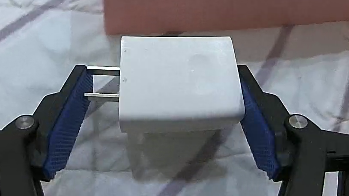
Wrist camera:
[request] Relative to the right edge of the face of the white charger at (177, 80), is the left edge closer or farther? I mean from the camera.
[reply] closer
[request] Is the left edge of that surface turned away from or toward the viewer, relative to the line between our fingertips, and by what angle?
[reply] toward by 3 degrees
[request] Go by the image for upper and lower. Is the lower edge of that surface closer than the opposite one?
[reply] yep
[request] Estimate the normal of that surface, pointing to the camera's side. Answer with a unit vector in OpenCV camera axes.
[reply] [0.12, -0.31, -0.94]
